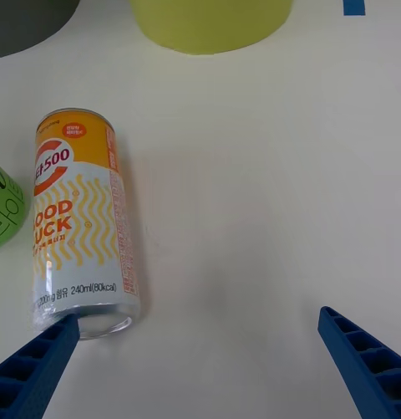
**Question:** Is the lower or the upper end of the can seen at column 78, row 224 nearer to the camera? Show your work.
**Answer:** Ends: upper column 67, row 109; lower column 89, row 338
Axis, lower to upper (right, down, forward): x=-0.25, y=-0.83, z=0.49
Result: the lower end

